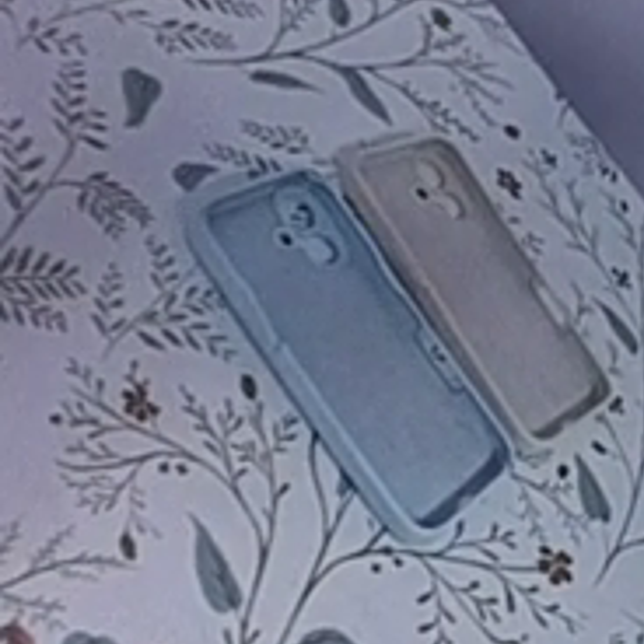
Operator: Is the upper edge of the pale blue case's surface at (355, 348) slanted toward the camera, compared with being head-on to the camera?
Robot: no
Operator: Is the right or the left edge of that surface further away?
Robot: the right edge
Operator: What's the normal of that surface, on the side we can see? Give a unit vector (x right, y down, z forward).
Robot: [0.52, -0.48, -0.70]
